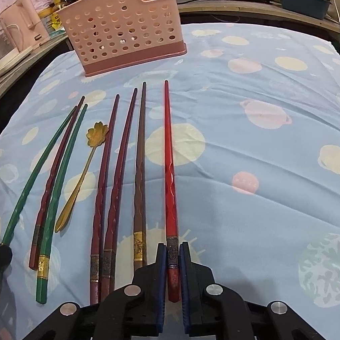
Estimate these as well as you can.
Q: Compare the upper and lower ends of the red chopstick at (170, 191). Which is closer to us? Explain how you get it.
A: Ends: upper (166, 80); lower (175, 302)
Axis, lower to upper (right, down, forward): (-0.03, -0.77, 0.64)
Result: Lower
